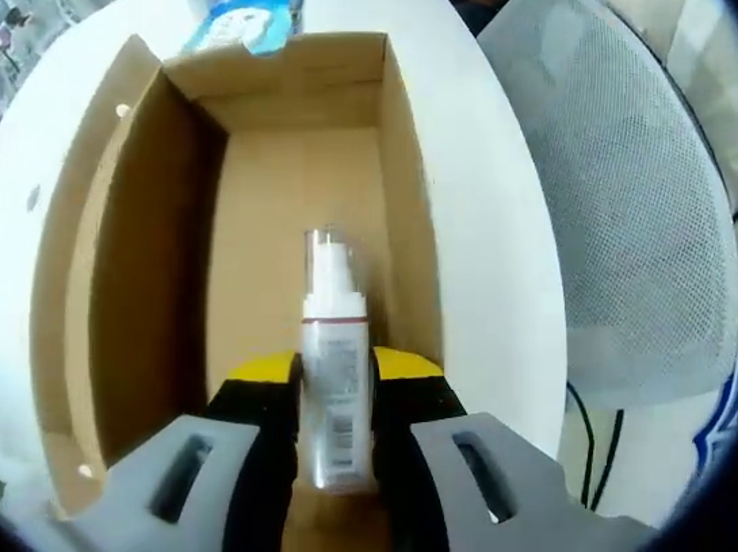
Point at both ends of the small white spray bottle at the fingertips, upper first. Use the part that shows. (331, 226) and (340, 492)
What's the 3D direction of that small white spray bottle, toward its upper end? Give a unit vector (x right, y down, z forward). x=-0.08, y=-0.94, z=0.34
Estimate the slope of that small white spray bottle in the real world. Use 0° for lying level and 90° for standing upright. 11°
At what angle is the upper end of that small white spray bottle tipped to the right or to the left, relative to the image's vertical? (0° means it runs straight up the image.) 2° left
